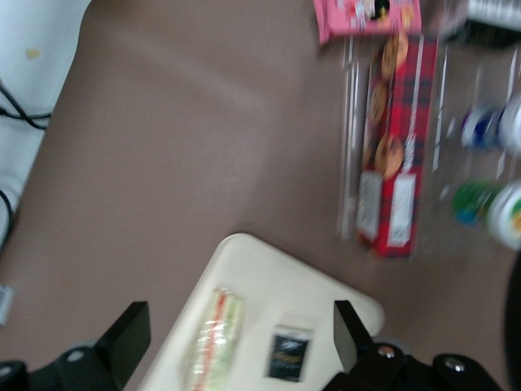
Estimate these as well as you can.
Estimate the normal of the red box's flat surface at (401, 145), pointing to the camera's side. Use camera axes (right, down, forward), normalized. [-0.05, 0.13, -0.99]
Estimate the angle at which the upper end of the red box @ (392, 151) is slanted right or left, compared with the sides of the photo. right by 5°
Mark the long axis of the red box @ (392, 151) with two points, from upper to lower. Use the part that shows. (401, 34) and (383, 256)
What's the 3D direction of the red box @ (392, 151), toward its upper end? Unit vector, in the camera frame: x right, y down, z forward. [0.03, -0.99, -0.13]
